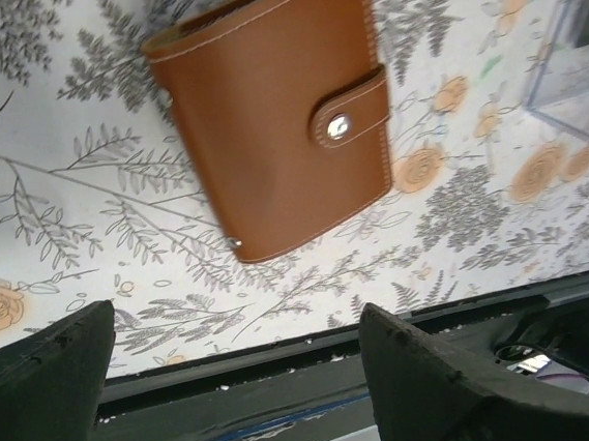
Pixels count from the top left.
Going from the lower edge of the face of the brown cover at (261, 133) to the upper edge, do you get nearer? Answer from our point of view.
yes

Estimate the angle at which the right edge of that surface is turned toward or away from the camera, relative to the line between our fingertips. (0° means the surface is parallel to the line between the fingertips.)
19 degrees away from the camera

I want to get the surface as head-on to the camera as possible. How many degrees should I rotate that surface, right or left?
turn it 24 degrees left

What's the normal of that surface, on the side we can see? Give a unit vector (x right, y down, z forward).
[0.41, 0.57, -0.71]

